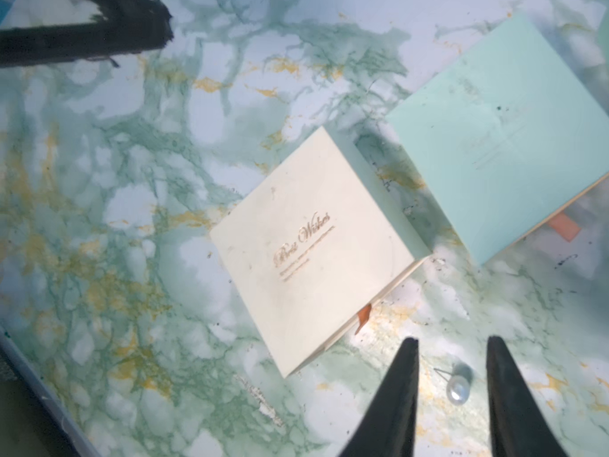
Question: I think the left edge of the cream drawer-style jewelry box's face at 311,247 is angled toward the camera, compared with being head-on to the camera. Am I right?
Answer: no

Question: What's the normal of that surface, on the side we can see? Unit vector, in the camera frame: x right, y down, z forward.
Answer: [-0.58, -0.01, -0.81]

